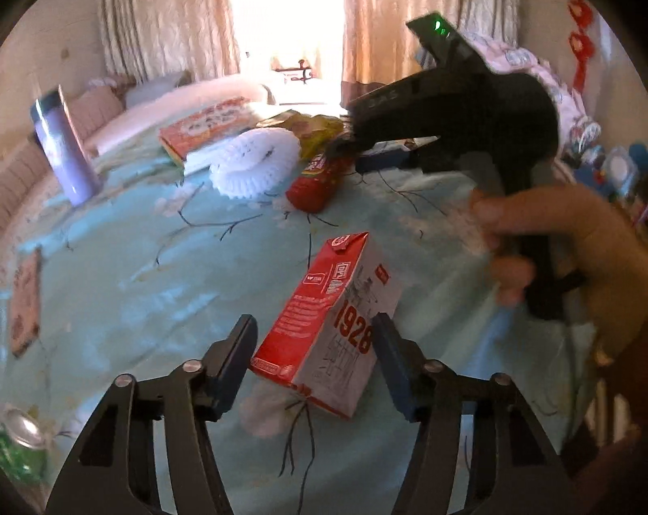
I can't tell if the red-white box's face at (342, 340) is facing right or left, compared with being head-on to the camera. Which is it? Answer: Right
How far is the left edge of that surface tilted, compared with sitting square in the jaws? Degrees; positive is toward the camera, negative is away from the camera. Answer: 39
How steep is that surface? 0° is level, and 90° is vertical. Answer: 49°
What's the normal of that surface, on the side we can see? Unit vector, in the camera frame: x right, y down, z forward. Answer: (0.67, -0.15, -0.73)
